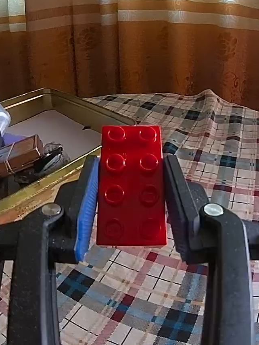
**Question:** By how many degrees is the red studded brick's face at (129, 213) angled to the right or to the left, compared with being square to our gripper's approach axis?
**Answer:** left by 5 deg

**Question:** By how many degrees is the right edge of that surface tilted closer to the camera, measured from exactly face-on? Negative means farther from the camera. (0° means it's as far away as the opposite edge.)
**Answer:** 4

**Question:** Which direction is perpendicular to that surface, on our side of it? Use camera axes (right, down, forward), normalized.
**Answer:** [-0.07, -0.16, -0.98]

